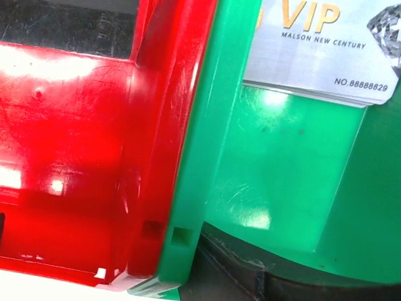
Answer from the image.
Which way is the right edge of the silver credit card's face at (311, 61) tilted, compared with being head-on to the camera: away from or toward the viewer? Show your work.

Normal (right, down, forward): [0.27, 0.22, -0.94]
Result: away

